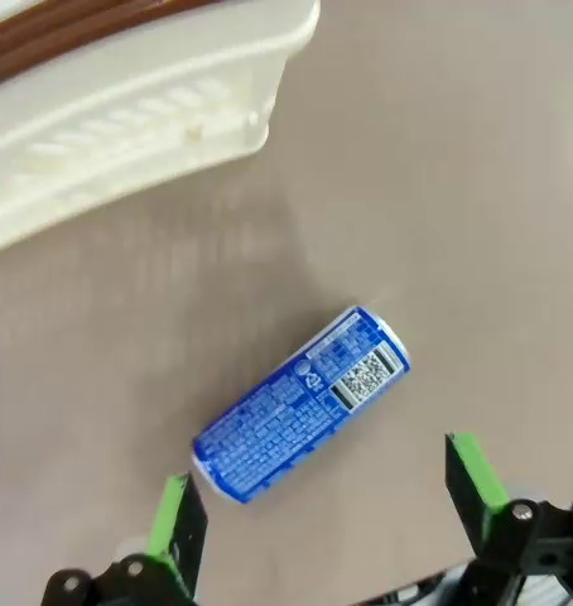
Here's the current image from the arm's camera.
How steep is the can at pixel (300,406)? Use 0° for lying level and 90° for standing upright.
0 deg
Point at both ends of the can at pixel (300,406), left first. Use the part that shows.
(209,482) and (390,328)
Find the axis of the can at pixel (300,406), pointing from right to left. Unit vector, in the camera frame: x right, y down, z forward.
[-0.76, 0.65, -0.07]
